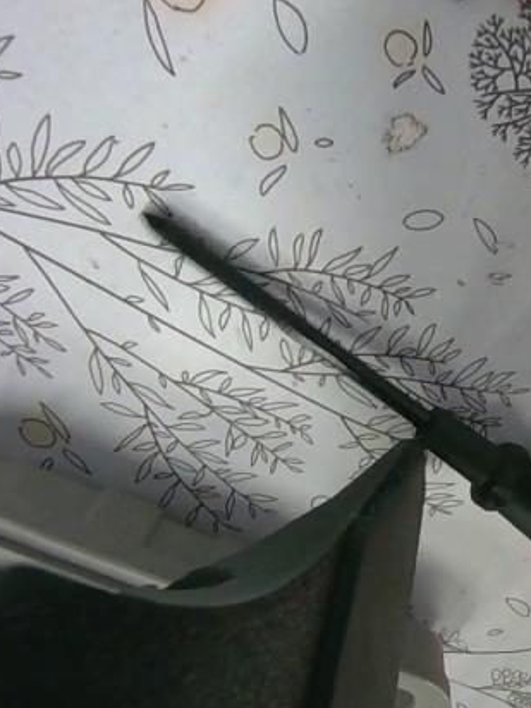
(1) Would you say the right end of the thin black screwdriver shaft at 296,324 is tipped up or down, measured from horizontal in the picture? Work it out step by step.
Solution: Ends: right 429,422; left 145,213
Result: Down.
